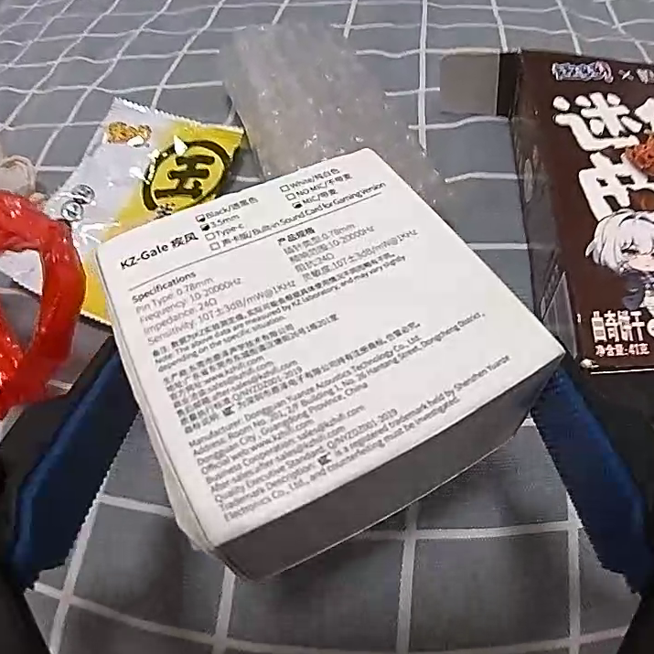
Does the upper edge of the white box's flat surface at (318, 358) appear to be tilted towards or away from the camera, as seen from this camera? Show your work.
Normal (right, down, forward): (-0.01, -0.56, -0.83)
Result: away from the camera
